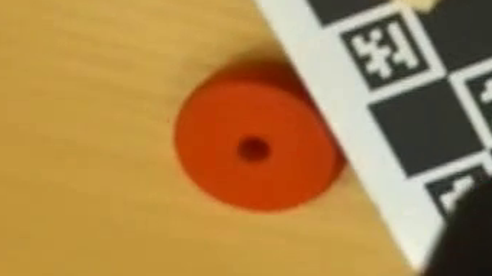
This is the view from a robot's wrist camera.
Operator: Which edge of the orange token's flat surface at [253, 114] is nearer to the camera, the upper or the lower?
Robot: the upper edge
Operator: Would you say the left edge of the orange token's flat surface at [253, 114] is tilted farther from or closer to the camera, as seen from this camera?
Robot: farther from the camera
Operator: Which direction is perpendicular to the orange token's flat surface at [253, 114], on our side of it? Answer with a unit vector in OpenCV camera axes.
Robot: (-0.40, 0.49, -0.77)
